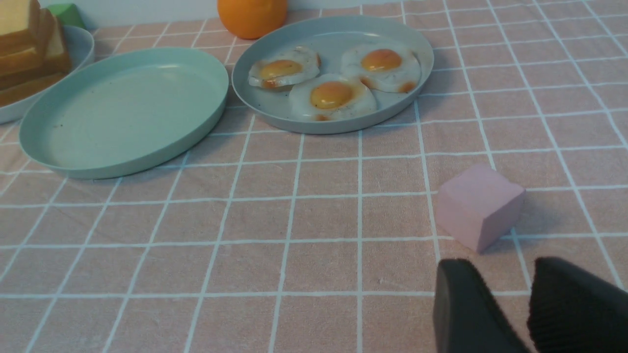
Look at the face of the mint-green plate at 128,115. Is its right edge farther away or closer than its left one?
Closer.
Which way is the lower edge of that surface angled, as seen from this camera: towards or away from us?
Towards.
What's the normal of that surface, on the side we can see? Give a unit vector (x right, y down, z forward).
x=-0.13, y=-0.71, z=-0.69
